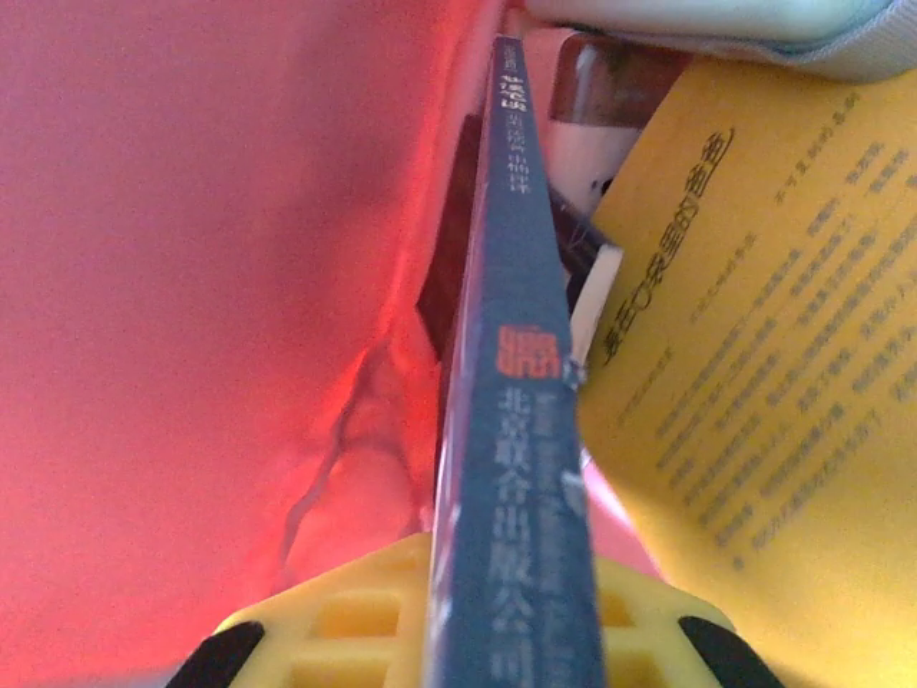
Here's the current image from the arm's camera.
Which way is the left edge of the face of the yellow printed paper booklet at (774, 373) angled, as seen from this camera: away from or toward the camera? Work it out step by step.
Normal (right, down, forward): [-0.90, -0.16, -0.40]
Result: away from the camera
